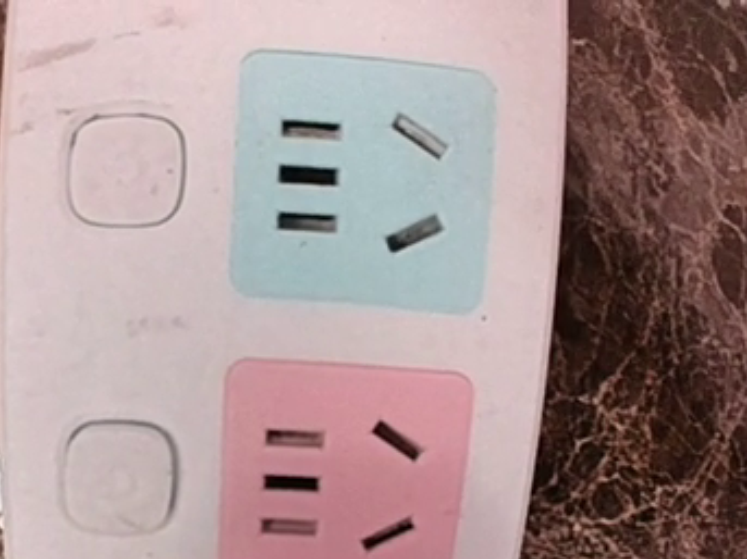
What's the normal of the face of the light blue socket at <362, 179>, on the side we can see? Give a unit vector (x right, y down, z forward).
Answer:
[0.17, 0.01, -0.99]
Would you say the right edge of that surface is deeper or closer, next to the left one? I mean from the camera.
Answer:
deeper
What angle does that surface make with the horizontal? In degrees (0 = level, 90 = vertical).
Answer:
1 degree
